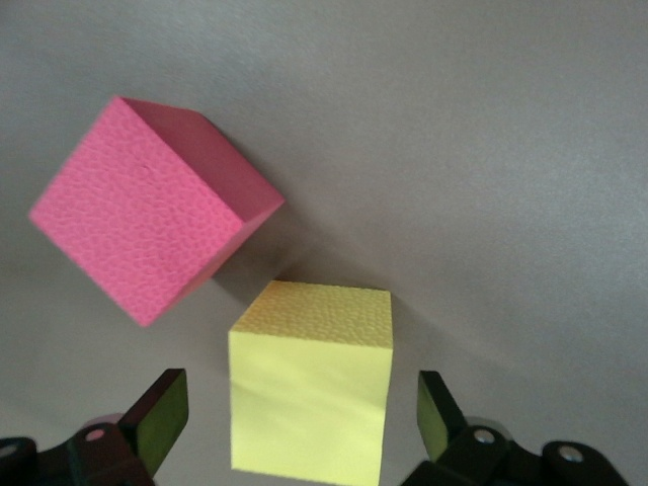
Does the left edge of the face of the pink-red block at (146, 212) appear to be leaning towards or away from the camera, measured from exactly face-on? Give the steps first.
Normal (right, down, forward): x=-0.15, y=0.22, z=-0.96
Result: away
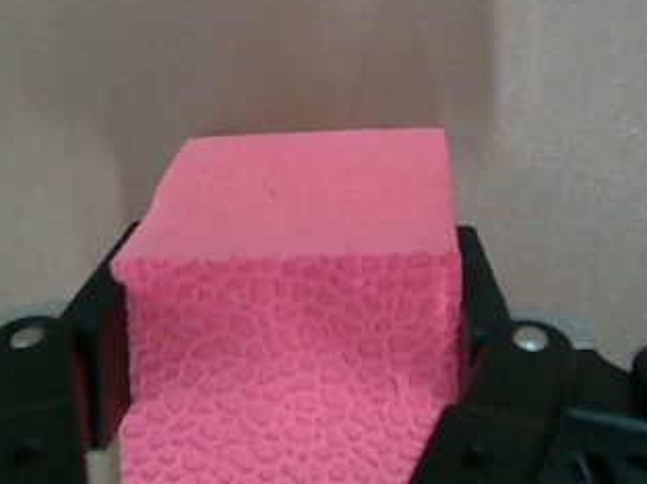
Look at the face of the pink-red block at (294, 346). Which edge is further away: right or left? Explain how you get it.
Normal (right, down, forward): x=-0.11, y=0.37, z=-0.92
Result: left
